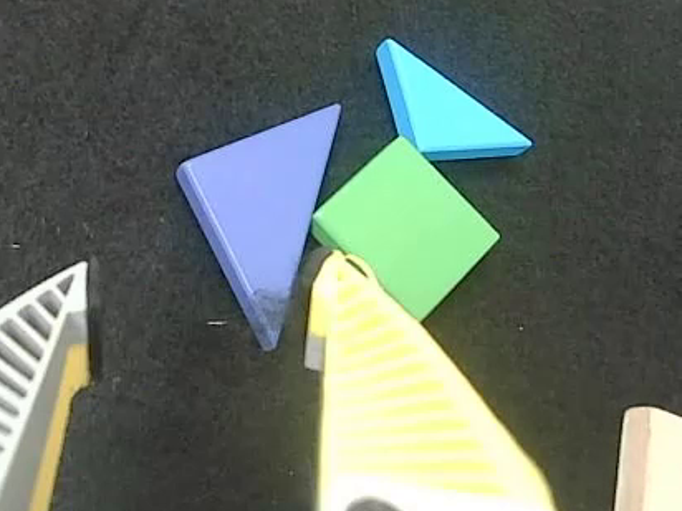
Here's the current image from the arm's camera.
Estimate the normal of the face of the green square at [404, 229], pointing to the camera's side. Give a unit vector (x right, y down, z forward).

x=0.41, y=-0.24, z=-0.88

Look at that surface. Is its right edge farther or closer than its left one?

farther

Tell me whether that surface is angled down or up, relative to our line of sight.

up

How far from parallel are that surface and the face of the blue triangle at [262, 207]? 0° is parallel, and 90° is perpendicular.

1°

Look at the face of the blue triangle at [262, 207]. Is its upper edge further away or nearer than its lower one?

further away

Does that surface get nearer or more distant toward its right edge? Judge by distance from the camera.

more distant

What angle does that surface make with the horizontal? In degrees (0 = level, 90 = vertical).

2°

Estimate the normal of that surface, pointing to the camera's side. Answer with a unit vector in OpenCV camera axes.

x=0.41, y=-0.22, z=-0.89

